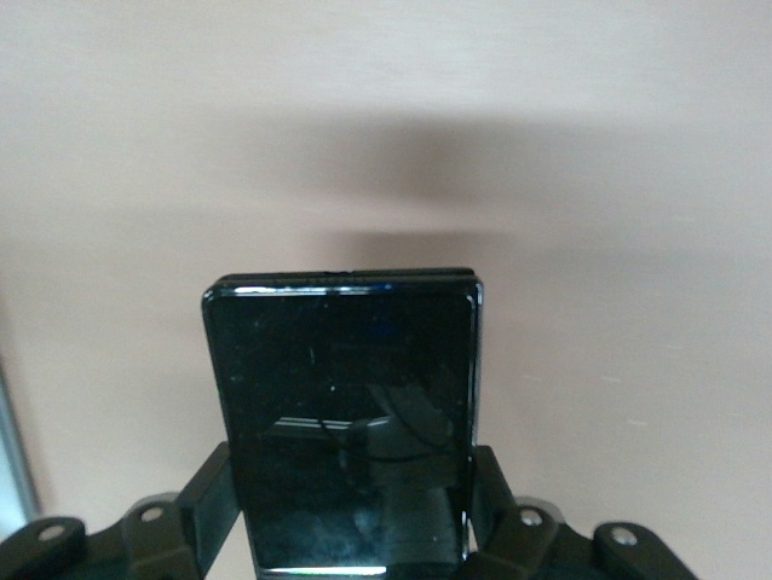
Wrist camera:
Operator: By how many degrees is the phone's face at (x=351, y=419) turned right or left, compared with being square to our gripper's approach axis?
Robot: Left by 2 degrees.
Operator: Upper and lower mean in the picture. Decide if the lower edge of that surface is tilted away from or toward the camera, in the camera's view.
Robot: Away.
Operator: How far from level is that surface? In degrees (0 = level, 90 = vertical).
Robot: 6 degrees.
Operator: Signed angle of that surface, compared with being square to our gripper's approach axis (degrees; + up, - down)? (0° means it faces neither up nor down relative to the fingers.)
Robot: -13
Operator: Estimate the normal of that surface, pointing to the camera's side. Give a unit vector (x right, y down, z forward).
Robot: x=-0.03, y=0.33, z=-0.94
